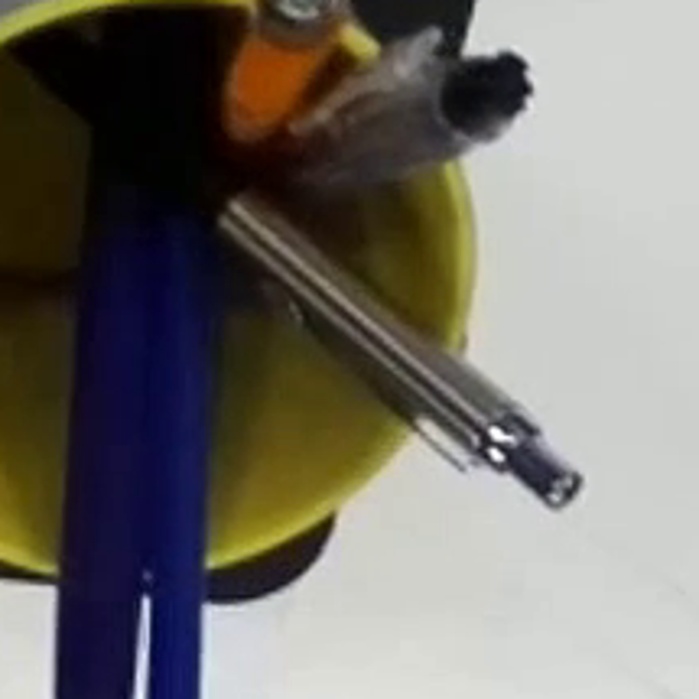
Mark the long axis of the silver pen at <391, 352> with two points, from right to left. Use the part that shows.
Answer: <571, 501> and <218, 207>
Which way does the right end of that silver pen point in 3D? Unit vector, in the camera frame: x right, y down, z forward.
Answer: (0.69, 0.60, -0.40)
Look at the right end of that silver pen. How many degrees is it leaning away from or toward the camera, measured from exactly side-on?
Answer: Toward the camera by 23°.
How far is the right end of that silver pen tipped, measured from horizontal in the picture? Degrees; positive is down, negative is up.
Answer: 40
